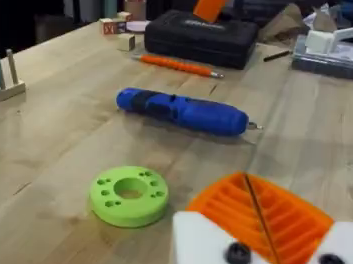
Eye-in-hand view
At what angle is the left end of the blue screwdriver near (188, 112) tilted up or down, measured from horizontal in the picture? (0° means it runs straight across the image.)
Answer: up by 13°
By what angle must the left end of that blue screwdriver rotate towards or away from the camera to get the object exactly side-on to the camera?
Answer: turn it towards the camera by 16°
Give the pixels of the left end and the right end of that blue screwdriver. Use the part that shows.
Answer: (117, 96) and (261, 128)
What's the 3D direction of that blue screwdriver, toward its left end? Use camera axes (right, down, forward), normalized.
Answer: [-0.93, -0.23, 0.29]
